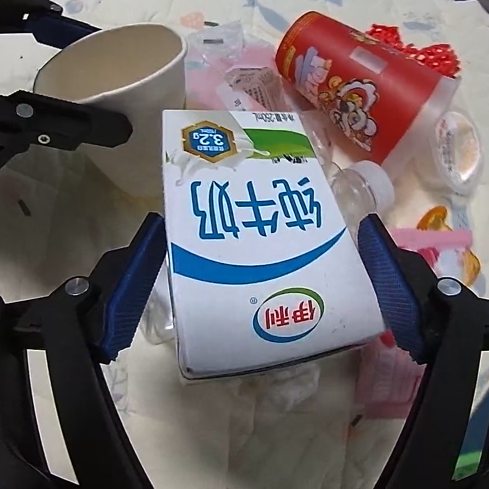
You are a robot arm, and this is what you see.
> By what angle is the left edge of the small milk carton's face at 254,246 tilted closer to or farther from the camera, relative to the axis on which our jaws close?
10° closer
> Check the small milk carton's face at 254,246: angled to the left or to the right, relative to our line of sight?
Right
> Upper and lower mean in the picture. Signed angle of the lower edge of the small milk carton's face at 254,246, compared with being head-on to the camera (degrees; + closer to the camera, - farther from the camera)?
27
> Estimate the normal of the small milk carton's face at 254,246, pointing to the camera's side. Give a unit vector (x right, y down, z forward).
x=0.14, y=-0.45, z=-0.88
